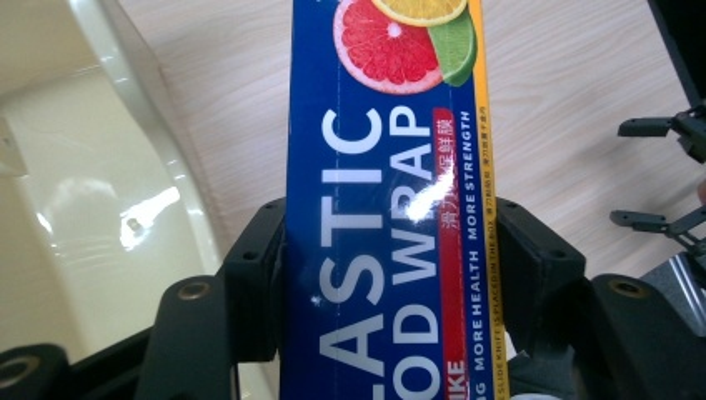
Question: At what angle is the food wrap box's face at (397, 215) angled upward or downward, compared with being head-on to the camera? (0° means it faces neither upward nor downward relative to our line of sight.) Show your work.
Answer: Normal (right, down, forward): x=0.03, y=-0.18, z=-0.98
Result: 8° up

